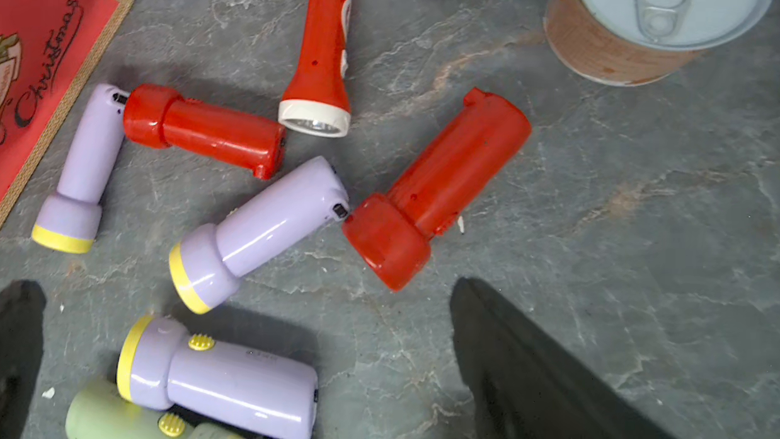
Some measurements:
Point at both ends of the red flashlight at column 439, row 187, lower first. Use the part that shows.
column 368, row 265 and column 514, row 105
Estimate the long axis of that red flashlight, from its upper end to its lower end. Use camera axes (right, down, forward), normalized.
x=-0.70, y=0.71, z=-0.07
